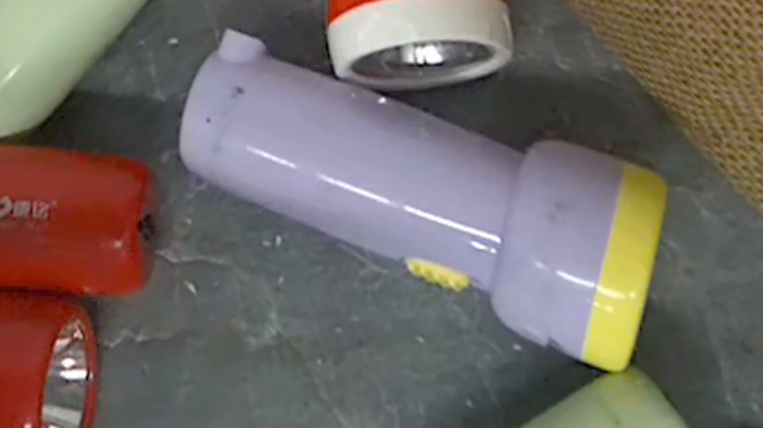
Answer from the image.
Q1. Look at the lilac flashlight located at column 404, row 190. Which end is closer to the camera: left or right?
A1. right

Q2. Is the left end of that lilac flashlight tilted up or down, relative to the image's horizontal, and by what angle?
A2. 25 deg up

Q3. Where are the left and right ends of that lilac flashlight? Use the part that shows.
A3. column 189, row 91 and column 646, row 300

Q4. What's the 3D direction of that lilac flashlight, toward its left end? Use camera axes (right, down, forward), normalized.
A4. (-0.91, -0.37, 0.18)

